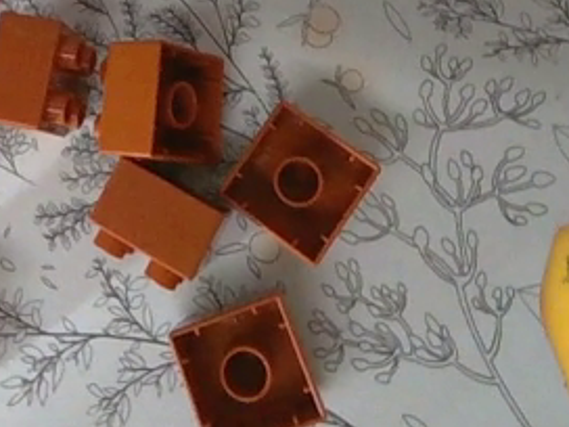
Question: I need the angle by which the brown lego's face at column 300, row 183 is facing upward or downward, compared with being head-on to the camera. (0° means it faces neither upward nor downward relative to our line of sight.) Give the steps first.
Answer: Normal (right, down, forward): (-0.07, -0.08, -0.99)
Result: Upward by 7°

